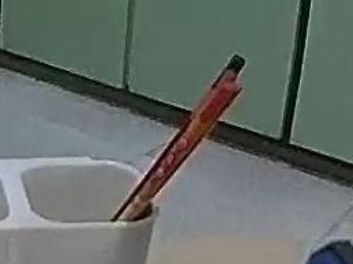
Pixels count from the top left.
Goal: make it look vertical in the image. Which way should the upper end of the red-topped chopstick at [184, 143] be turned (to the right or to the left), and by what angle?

Turn it left by 38 deg

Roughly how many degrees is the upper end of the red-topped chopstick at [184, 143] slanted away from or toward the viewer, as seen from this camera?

Toward by 33 deg

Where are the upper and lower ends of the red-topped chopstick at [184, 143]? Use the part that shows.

[247, 60] and [118, 223]

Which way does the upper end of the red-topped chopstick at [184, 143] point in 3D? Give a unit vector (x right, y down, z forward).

x=0.52, y=-0.67, z=-0.53

